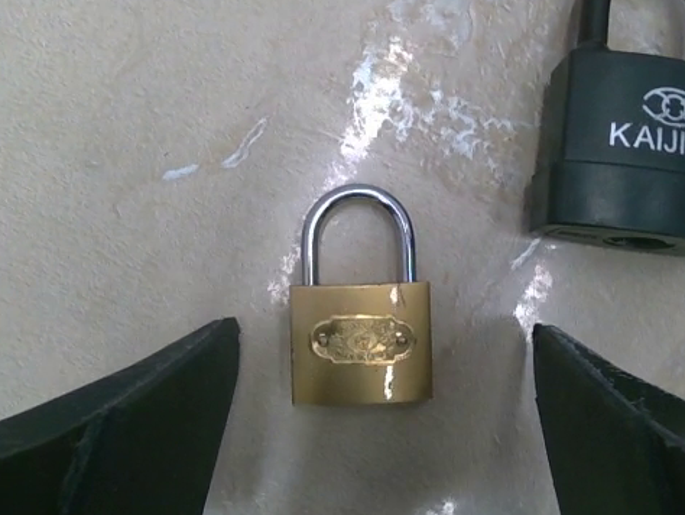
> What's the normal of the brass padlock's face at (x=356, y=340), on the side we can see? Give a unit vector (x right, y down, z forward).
[-0.01, -0.03, -1.00]
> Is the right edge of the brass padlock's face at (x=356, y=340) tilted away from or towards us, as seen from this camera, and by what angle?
1° away
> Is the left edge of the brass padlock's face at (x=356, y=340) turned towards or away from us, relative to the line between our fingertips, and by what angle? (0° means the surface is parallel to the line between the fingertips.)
6° towards
